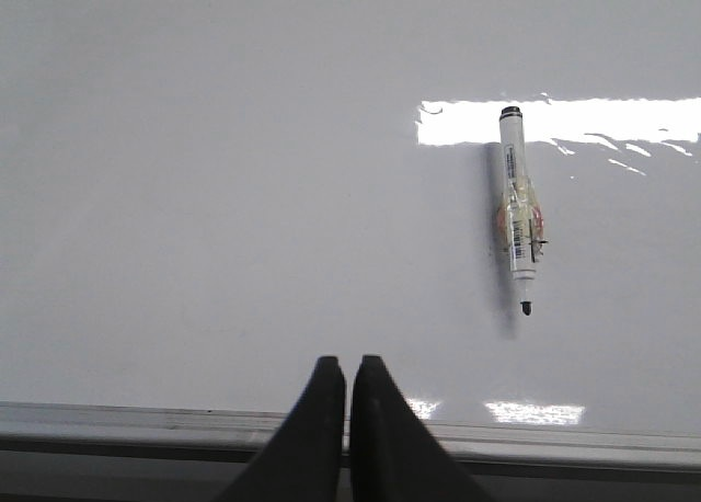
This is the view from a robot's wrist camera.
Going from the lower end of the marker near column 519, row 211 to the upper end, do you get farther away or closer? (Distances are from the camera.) farther away
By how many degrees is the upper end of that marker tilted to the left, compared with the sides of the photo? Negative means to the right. 6
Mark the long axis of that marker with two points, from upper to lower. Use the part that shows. column 509, row 106 and column 530, row 315
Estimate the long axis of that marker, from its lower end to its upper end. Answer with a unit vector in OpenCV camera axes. (0.00, -0.96, 0.28)
